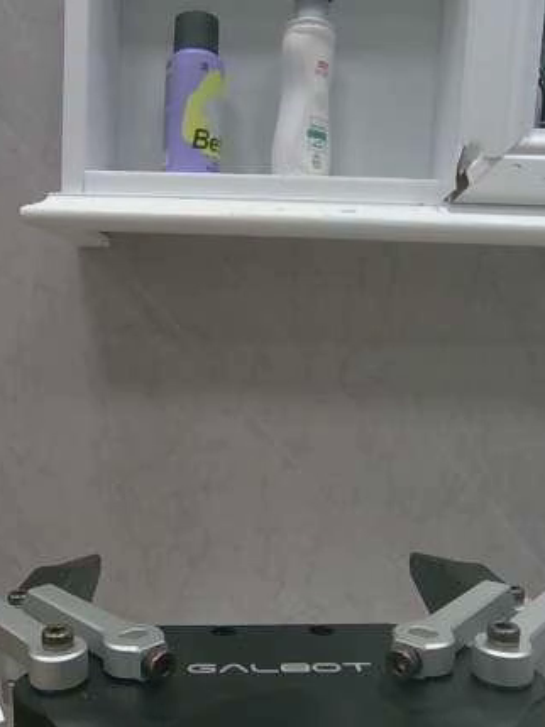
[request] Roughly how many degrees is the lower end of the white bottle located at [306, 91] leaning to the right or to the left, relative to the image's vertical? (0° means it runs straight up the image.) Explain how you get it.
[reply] Ends: lower [300, 174]; upper [313, 0]
Result: Left by 4°.
